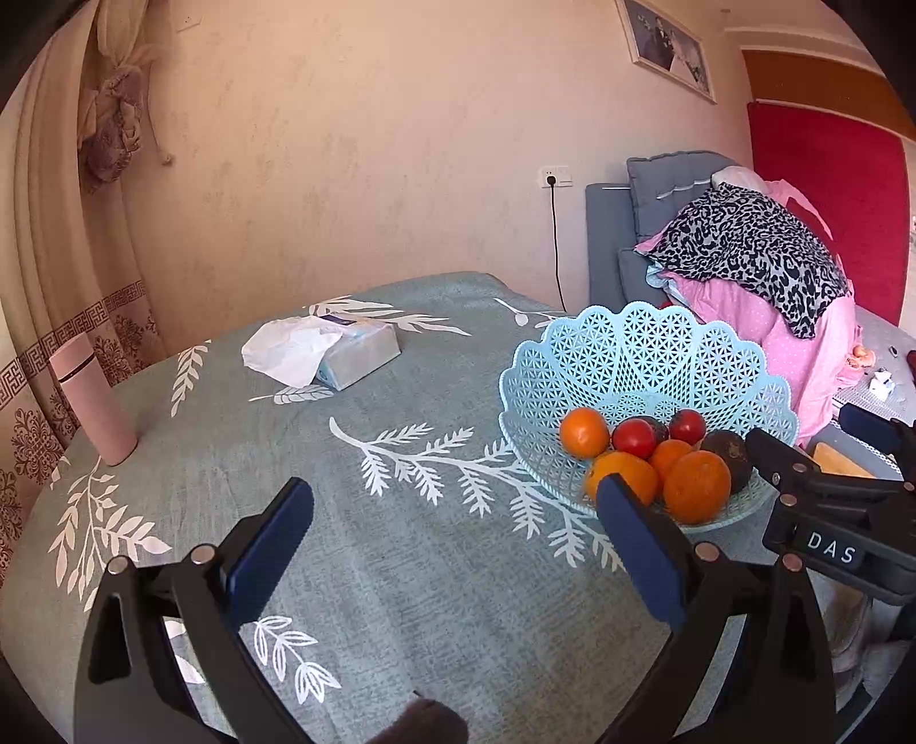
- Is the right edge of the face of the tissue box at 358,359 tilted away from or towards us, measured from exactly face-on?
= Away.
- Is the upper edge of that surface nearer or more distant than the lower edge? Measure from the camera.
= Nearer.
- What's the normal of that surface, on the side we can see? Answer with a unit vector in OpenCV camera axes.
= [0.75, 0.21, -0.62]
